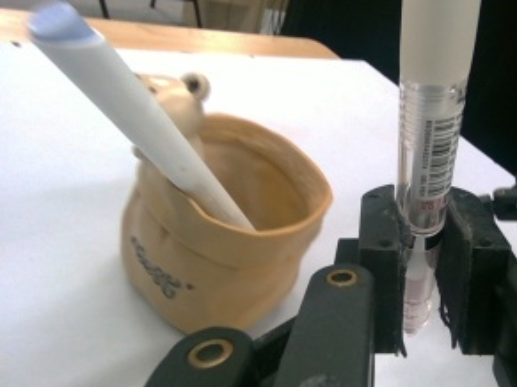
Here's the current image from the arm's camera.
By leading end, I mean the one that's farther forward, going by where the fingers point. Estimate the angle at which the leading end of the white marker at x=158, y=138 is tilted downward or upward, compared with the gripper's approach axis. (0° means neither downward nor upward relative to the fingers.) Down by 46 degrees
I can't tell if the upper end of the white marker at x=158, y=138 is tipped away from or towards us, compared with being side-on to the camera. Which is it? Towards
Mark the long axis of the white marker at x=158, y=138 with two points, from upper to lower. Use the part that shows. x=37, y=9 and x=246, y=233
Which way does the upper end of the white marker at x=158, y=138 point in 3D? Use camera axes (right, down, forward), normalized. x=-0.35, y=-0.51, z=-0.79
